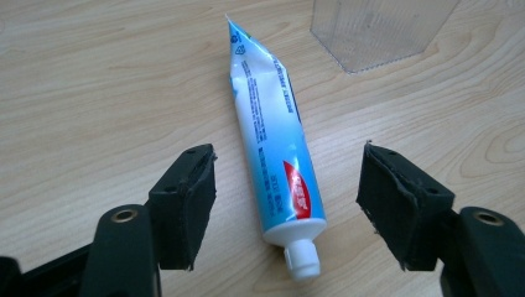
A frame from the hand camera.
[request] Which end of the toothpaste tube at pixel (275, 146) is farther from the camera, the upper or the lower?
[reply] upper
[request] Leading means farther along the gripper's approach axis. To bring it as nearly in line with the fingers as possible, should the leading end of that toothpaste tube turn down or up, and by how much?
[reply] turn it 40° down
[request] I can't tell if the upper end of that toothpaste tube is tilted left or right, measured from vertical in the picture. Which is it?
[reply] left
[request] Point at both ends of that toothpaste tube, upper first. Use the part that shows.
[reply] (242, 14) and (307, 278)
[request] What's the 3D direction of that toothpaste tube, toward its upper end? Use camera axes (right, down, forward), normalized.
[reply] (-0.18, -0.83, 0.53)
